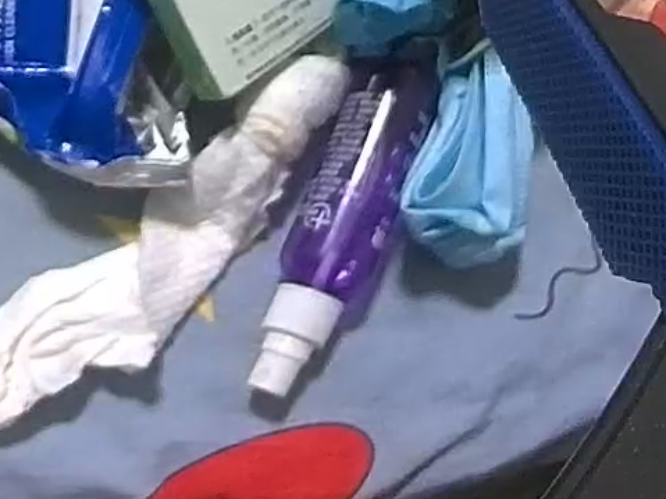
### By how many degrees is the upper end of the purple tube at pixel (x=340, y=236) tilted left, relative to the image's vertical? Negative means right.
-22

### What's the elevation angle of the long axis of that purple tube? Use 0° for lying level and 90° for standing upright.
4 degrees.

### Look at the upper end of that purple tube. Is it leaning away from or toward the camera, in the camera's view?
Away.

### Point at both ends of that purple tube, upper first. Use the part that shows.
(x=405, y=61) and (x=263, y=404)

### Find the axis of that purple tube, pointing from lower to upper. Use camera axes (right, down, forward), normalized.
[0.34, -0.93, 0.15]

